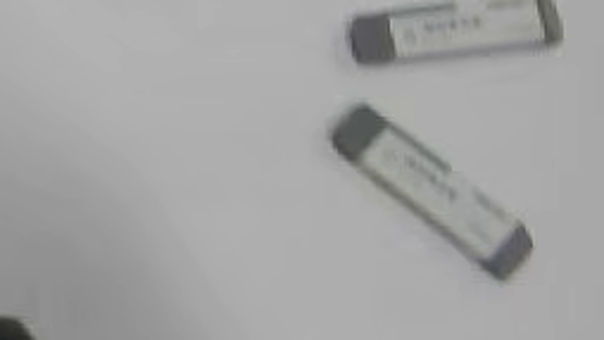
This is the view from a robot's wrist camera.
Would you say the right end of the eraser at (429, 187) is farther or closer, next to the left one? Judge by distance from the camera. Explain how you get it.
Ends: right (525, 259); left (340, 120)
Axis, left to right (right, down, forward): [0.77, 0.63, 0.12]
Result: Farther
